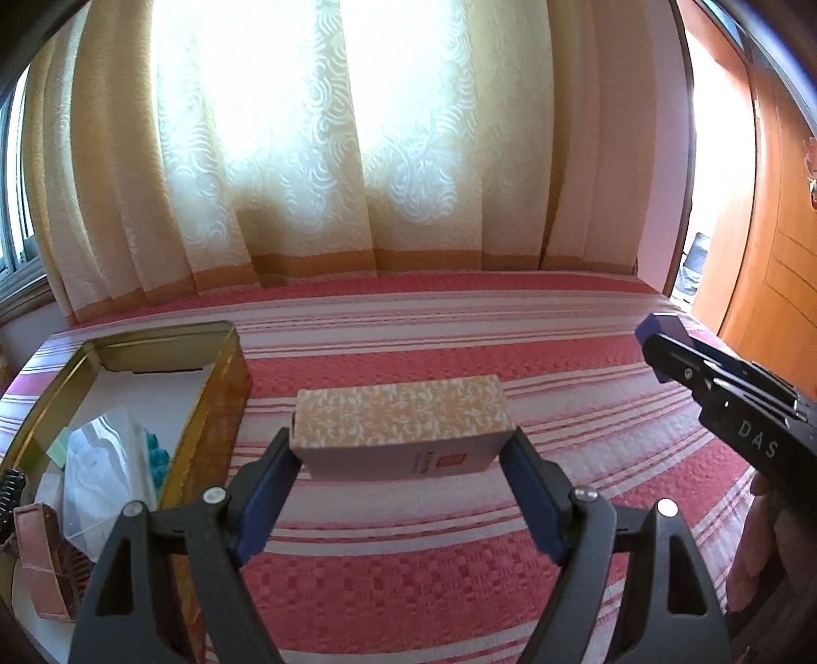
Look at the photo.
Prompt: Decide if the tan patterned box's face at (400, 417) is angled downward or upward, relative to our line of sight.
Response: Up.

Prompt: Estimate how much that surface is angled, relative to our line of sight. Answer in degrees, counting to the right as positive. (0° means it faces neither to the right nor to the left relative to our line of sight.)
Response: 3

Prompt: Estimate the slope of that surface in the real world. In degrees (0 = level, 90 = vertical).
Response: 12 degrees.

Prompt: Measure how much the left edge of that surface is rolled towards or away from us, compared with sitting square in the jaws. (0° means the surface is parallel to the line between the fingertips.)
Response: 2 degrees towards.

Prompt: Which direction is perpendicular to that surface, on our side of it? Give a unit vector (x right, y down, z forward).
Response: (0.06, -0.72, -0.69)

